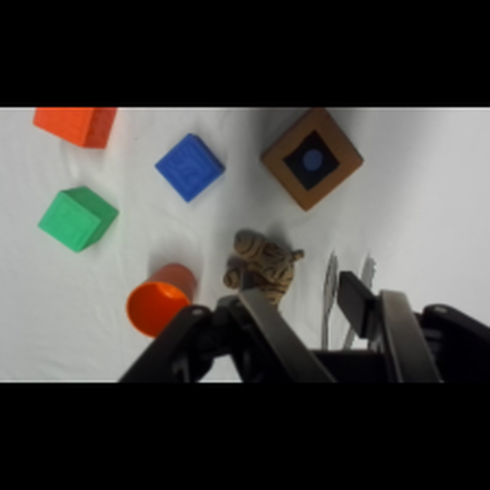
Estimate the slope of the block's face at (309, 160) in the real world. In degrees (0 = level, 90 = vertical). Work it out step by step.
Normal (right, down, forward): [0.01, 0.32, -0.95]
Up: [-0.01, 0.29, -0.96]
Result: 2°
